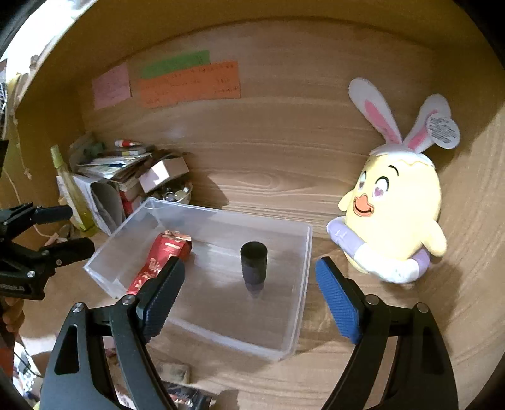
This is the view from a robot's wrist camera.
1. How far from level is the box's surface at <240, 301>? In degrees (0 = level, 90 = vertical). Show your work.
Normal (right, down, forward): [-0.03, -0.81, -0.59]
Up: [-0.04, -0.81, -0.59]
Result: 0°
